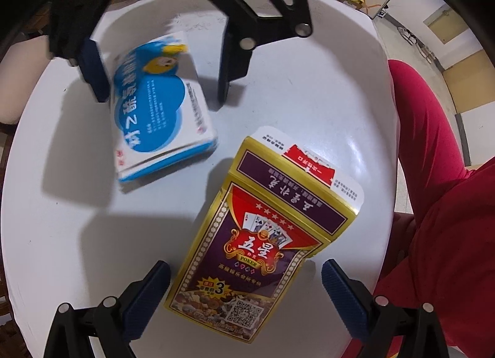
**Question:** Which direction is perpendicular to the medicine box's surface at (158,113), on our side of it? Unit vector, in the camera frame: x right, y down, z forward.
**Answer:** [0.11, -0.16, -0.98]

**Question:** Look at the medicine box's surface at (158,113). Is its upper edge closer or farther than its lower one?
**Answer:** Farther.

